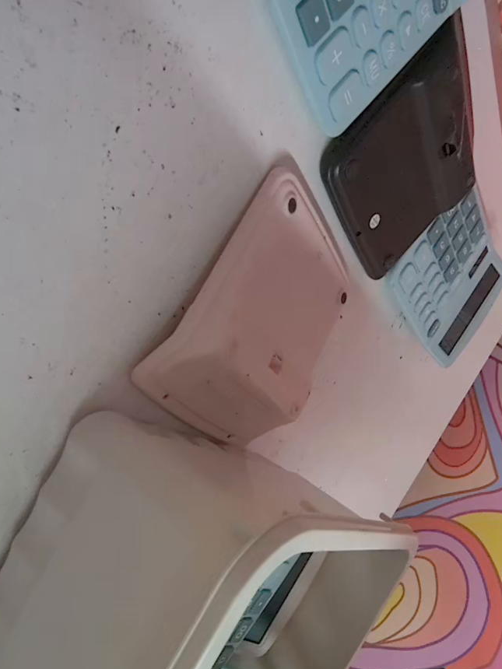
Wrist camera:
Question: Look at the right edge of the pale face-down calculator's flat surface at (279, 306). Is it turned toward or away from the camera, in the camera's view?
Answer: Away from the camera

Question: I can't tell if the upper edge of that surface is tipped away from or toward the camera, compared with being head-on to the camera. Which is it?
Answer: Toward the camera

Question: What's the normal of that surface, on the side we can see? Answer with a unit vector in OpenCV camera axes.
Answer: (0.76, 0.18, -0.62)

